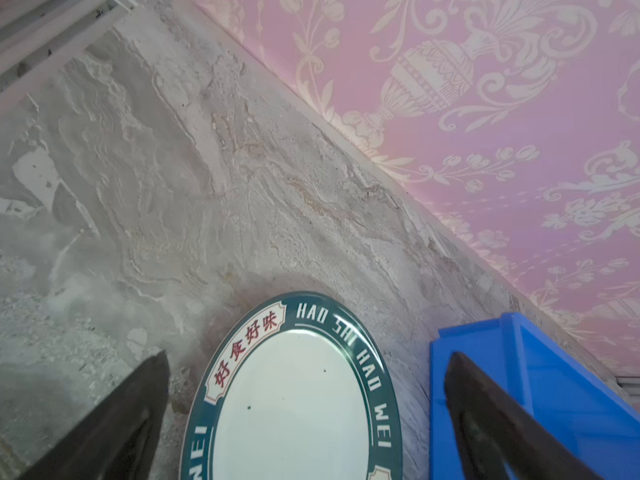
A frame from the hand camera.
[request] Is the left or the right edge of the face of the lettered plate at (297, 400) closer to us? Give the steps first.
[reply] Normal (right, down, forward): (0.61, -0.22, -0.76)
Result: the left edge
